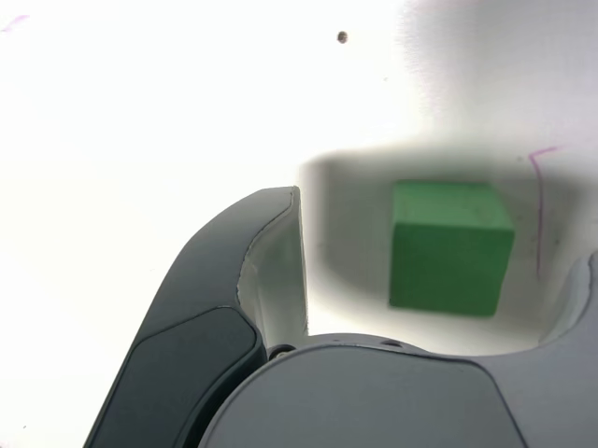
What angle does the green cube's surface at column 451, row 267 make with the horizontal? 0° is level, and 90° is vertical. 4 degrees
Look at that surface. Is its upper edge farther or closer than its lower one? closer
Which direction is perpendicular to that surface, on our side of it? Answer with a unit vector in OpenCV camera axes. x=-0.25, y=0.41, z=-0.88
